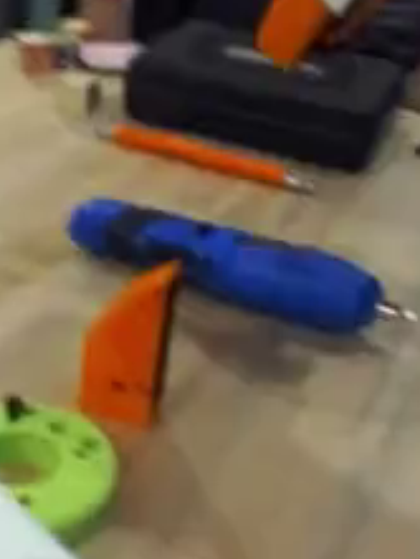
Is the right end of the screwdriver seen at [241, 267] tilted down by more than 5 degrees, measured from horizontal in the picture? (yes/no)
yes
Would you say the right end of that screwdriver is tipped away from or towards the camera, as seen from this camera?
towards the camera
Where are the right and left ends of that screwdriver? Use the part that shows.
[411, 325] and [73, 211]
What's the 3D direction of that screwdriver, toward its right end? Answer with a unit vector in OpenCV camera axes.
(0.90, 0.31, -0.31)
